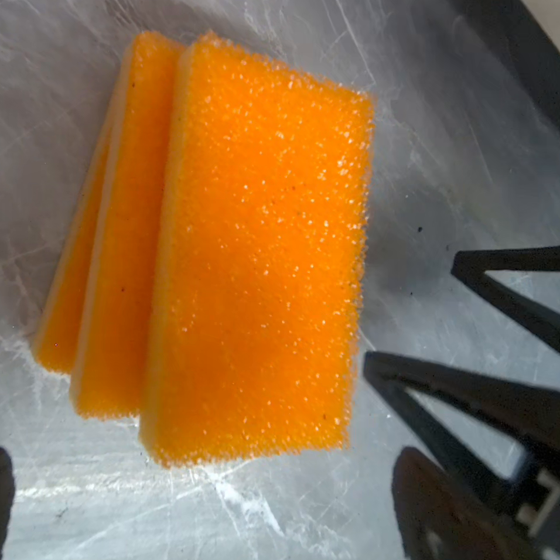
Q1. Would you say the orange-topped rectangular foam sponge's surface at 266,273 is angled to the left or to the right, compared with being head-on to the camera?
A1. To the right

